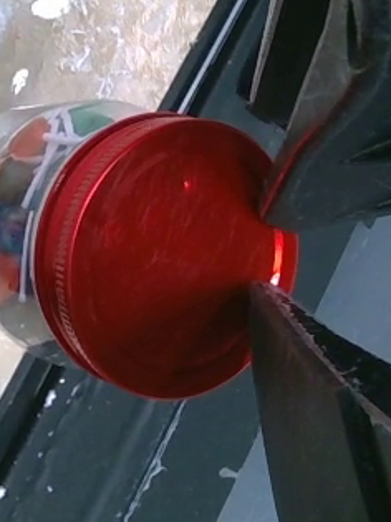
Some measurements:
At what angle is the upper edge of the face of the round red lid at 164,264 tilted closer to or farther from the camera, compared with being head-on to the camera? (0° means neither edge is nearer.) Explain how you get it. Normal (right, down, forward): [0.56, 0.16, -0.81]
Result: closer to the camera by 11 degrees
